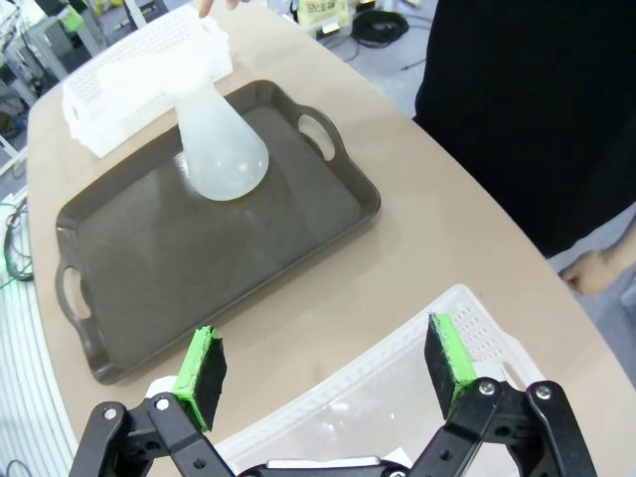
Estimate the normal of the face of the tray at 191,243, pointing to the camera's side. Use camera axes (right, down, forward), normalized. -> [-0.12, -0.42, -0.90]
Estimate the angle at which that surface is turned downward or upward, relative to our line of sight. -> 26 degrees up
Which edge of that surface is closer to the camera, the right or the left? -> Right
